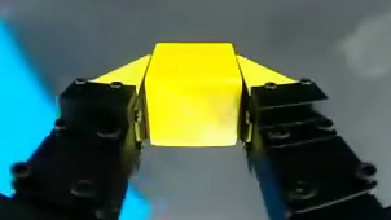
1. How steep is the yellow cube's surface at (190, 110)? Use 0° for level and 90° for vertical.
10 degrees
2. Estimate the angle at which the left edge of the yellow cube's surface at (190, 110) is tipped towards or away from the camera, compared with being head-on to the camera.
0 degrees
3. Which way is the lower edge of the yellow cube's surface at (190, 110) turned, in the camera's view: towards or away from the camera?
away from the camera
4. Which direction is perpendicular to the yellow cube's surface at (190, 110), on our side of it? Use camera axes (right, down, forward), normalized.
[0.02, 0.55, -0.84]
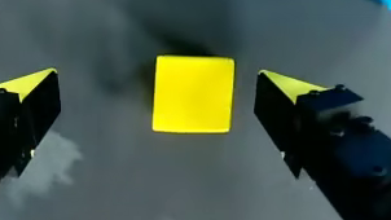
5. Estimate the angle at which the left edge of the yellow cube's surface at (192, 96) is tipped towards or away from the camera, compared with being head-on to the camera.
6 degrees towards the camera
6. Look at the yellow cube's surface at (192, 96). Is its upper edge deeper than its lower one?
no
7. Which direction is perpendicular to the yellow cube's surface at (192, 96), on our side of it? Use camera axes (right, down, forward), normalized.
[0.11, 0.21, -0.97]
